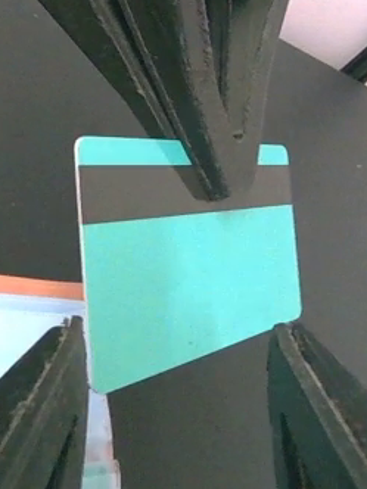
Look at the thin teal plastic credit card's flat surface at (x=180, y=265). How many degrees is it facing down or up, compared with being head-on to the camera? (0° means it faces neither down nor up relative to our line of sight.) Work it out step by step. Normal (right, down, forward): x=0.73, y=-0.04, z=-0.68
Result: Up by 1°
